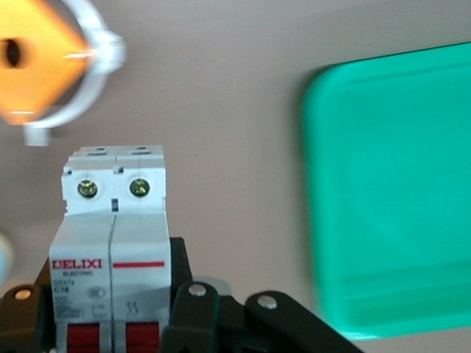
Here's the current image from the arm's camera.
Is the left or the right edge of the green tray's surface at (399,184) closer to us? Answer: Left
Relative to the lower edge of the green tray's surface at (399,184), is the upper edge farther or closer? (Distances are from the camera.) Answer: Closer
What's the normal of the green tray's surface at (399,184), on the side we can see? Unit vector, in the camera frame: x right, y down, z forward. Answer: (0.23, 0.36, -0.90)
